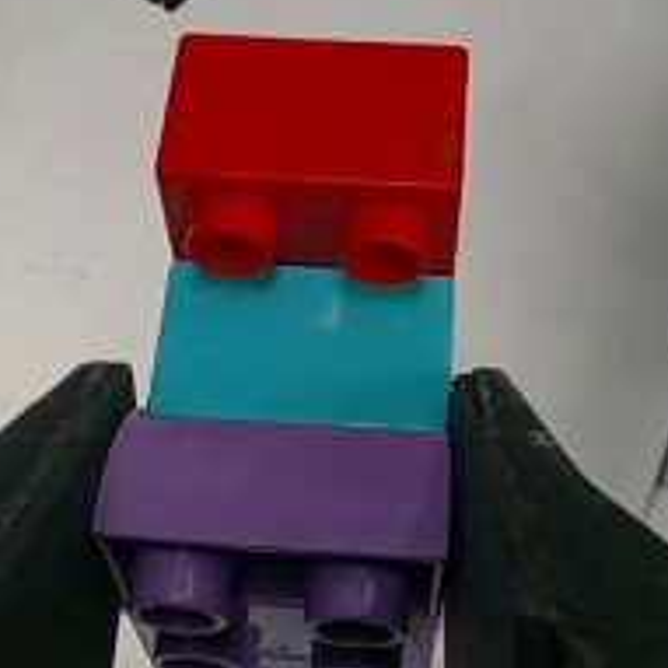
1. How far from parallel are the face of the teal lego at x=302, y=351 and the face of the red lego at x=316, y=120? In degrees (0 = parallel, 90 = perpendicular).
5°
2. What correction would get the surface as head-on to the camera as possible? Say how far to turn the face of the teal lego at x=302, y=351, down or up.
turn it down by 21°
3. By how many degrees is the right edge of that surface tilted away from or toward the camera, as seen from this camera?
toward the camera by 3°
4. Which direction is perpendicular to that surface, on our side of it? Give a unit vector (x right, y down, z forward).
[-0.02, -0.36, -0.93]
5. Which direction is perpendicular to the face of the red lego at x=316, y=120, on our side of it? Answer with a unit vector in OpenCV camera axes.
[-0.02, -0.45, -0.89]
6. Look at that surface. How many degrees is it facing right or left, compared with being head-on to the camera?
left by 2°
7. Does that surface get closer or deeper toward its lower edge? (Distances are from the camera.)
closer
